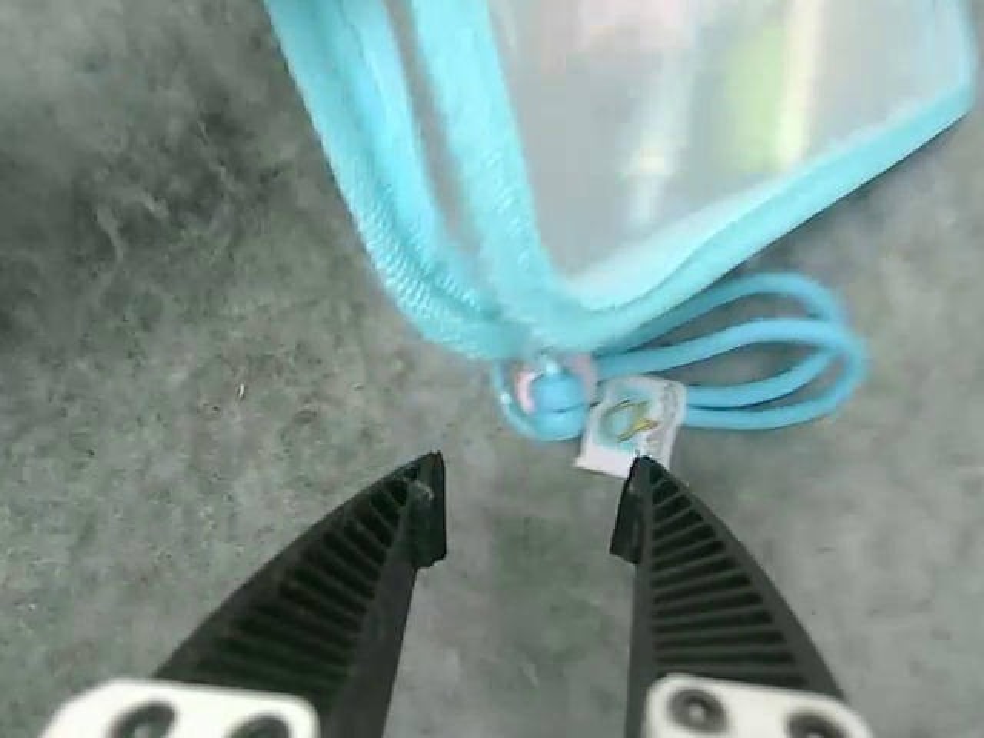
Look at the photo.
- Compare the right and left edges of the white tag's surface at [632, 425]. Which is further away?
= right
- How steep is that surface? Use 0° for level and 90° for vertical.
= 3 degrees
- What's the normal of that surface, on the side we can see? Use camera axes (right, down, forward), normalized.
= x=0.18, y=-0.01, z=-0.98
